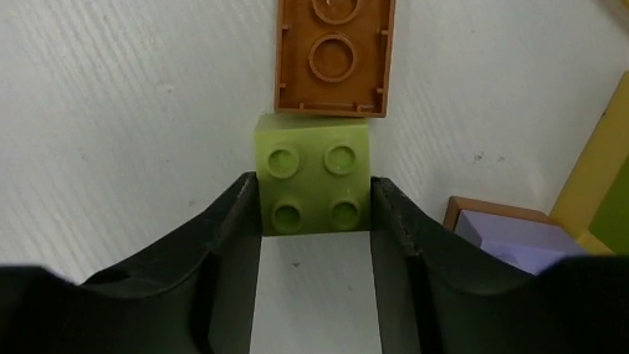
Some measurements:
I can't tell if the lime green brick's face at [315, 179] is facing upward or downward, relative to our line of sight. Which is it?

down

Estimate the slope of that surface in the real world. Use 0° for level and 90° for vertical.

4 degrees

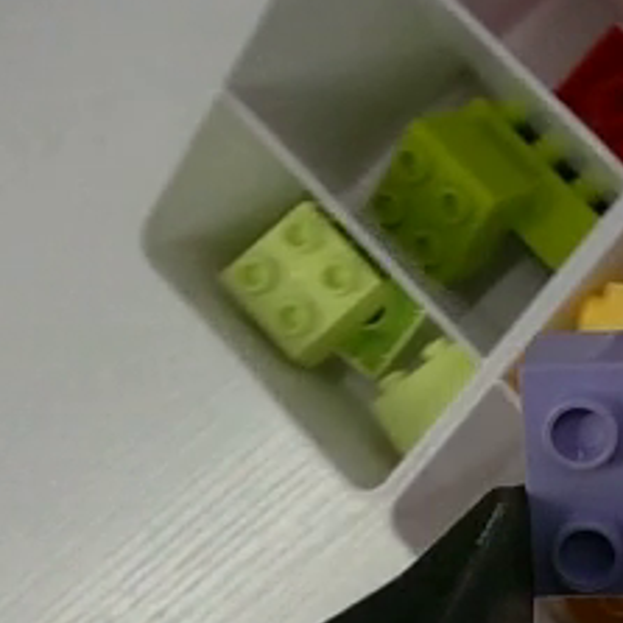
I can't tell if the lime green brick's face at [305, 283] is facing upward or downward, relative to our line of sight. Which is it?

up

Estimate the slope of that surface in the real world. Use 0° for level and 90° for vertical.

5 degrees

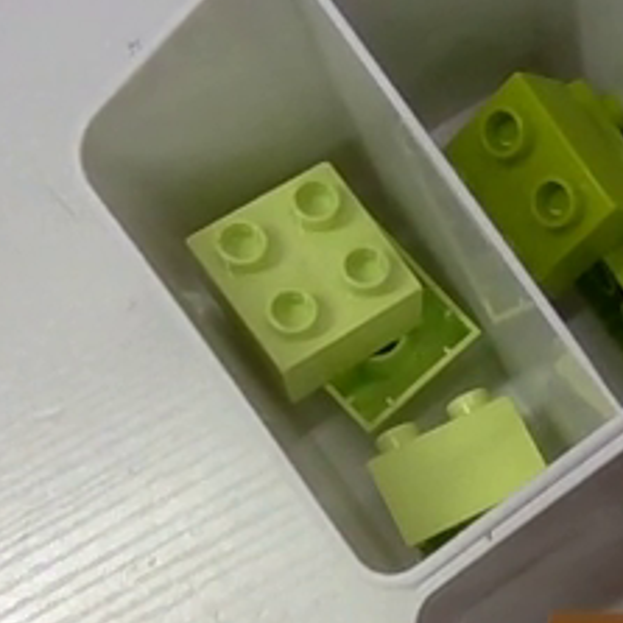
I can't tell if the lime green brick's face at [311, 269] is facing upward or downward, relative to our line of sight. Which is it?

up

